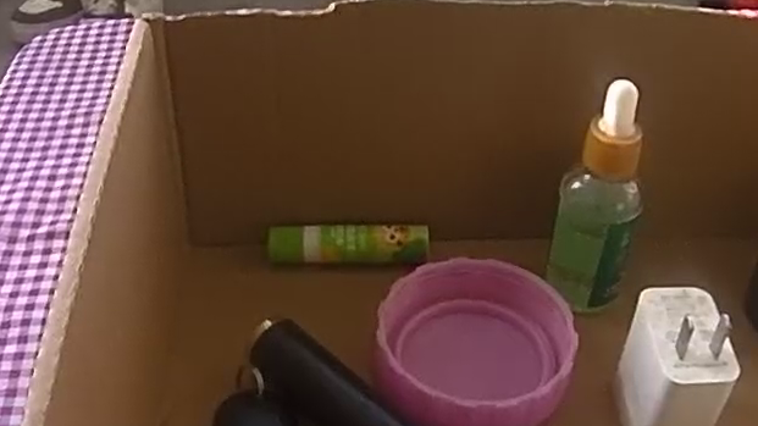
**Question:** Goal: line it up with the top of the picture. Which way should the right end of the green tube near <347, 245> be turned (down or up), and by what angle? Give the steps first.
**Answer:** Ends: right <430, 246>; left <264, 245>
Result: 0°.

